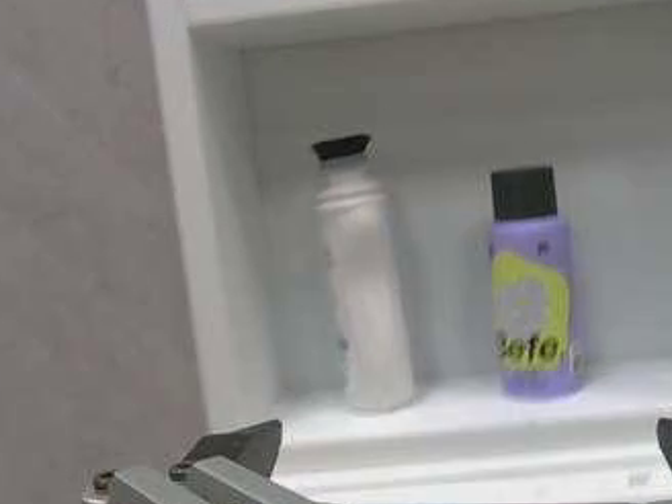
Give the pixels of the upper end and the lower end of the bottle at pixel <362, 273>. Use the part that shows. <339, 138> and <384, 410>
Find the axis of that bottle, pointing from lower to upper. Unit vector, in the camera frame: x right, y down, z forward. [-0.16, -0.98, -0.09]
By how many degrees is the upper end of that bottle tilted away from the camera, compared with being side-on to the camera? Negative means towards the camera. -7
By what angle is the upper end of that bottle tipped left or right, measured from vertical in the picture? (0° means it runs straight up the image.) left by 9 degrees
